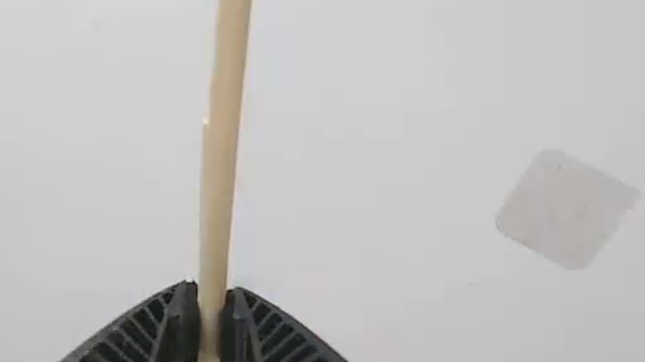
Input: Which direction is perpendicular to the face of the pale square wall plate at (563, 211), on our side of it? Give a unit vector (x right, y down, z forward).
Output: (-0.18, 0.11, -0.98)
